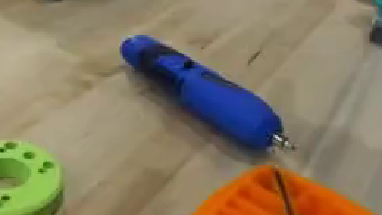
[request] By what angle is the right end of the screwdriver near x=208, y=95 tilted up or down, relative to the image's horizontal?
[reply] 33 degrees down
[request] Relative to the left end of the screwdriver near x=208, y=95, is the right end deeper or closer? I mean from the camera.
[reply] Closer
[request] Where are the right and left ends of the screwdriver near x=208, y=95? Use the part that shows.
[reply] x=292, y=150 and x=124, y=39
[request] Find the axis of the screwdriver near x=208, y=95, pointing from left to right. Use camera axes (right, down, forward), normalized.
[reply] (0.68, 0.48, -0.55)
